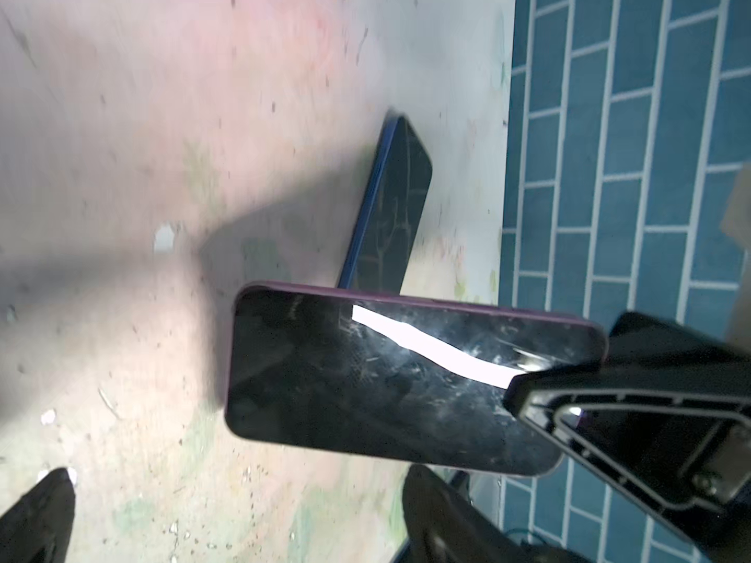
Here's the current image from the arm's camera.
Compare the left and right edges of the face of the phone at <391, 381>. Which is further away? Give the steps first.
Normal (right, down, forward): x=0.27, y=0.27, z=-0.92
Result: right

